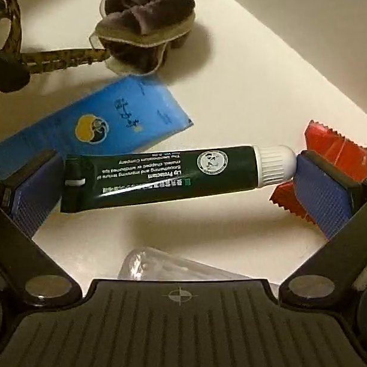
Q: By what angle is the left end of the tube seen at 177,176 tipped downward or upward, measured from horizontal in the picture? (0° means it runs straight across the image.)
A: 7° down
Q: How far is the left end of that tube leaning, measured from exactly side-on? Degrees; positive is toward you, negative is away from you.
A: -1
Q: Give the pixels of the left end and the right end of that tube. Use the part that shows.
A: 58,187 and 295,159
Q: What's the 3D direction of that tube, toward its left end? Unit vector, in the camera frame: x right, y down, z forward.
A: (-0.99, 0.12, 0.01)
